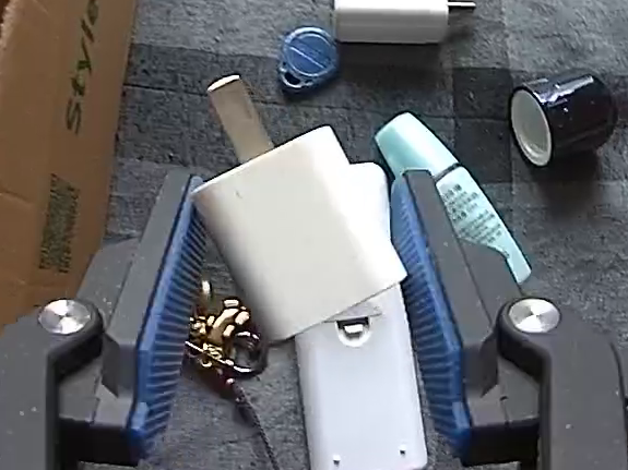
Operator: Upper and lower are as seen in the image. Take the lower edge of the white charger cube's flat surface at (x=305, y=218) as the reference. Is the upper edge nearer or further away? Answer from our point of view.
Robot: further away
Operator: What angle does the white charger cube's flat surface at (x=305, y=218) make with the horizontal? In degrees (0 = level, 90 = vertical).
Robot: 18 deg
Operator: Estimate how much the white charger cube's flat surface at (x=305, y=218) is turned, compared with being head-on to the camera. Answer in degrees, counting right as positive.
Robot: -16
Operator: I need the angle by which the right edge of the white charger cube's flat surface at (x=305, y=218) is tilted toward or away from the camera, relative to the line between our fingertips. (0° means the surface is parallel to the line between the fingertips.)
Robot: toward by 16 deg
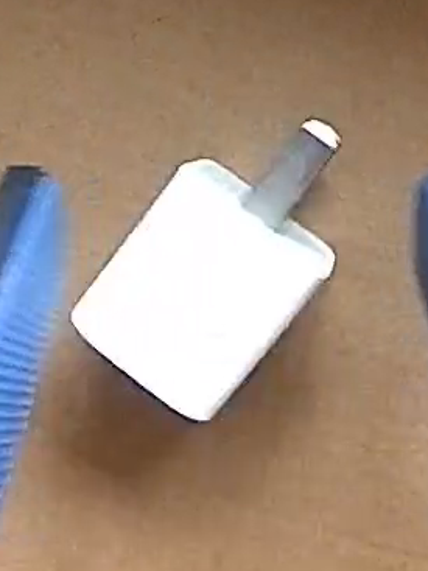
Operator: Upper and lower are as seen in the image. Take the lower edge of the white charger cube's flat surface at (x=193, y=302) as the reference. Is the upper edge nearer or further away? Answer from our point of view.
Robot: nearer
